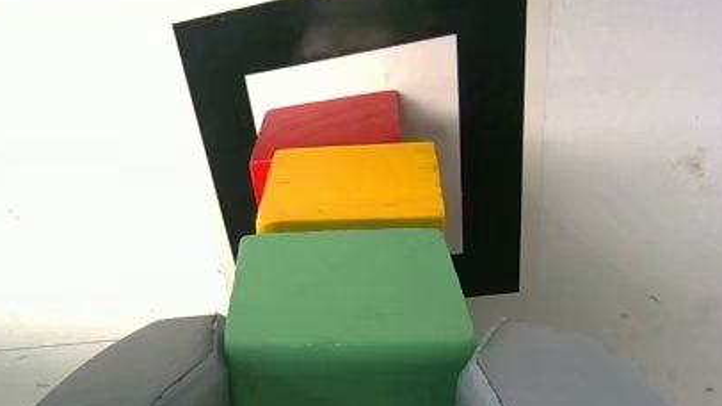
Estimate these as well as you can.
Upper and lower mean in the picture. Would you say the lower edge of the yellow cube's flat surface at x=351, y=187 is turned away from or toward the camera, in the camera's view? Toward
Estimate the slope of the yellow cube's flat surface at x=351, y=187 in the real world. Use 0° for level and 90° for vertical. 87 degrees
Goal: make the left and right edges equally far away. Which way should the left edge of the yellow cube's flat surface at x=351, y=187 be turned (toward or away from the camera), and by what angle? Turn it toward the camera by 5 degrees
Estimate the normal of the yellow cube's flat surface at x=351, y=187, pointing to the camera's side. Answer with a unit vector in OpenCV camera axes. [-0.02, -0.92, -0.39]
